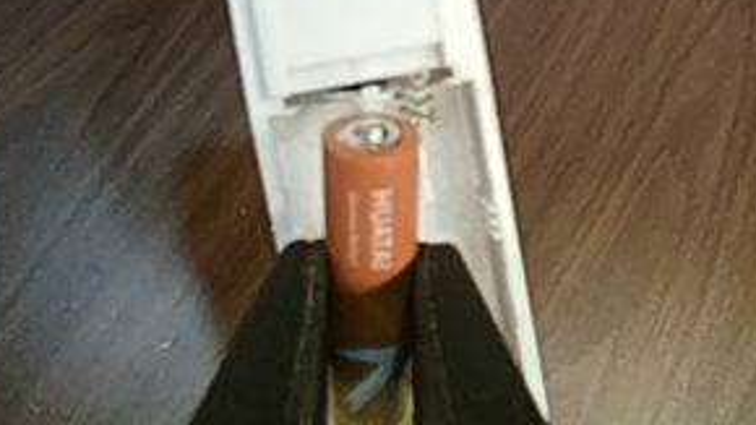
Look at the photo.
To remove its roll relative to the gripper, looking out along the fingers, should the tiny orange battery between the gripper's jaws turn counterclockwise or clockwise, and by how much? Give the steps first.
Ends: upper (373, 115); lower (368, 413)
Axis, lower to upper (right, down, forward): (0.01, -0.89, -0.45)
Fingers: (0.00, -0.76, 0.65)
Result: 0°

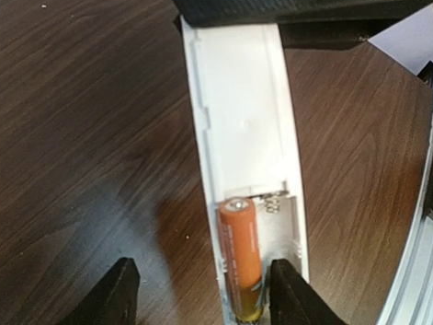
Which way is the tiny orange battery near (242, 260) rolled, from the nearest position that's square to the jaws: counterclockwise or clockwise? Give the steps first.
Ends: upper (235, 198); lower (248, 323)
Axis, lower to upper (right, down, forward): (-0.13, -0.96, -0.25)
Fingers: (-0.04, -0.55, 0.83)
Result: Counterclockwise

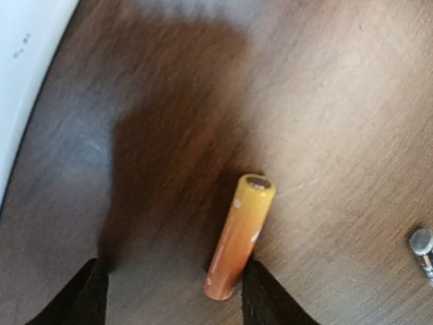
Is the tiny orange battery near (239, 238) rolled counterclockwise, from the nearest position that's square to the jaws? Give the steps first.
Ends: upper (261, 175); lower (214, 299)
Axis, lower to upper (right, down, forward): (0.22, -0.88, -0.42)
Fingers: (-0.12, -0.54, 0.83)
Result: No

